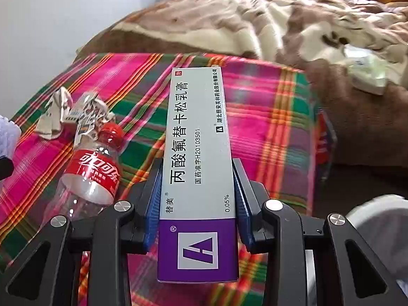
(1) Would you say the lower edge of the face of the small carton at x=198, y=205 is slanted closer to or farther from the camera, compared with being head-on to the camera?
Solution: Closer to the camera
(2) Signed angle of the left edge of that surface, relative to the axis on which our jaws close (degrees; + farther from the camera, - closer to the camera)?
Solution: 5
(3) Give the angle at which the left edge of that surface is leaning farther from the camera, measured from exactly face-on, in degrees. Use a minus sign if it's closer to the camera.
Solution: 3
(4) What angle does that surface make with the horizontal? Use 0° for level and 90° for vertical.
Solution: 9°
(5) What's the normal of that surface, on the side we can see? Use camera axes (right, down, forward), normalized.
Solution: x=-0.04, y=-0.49, z=-0.87
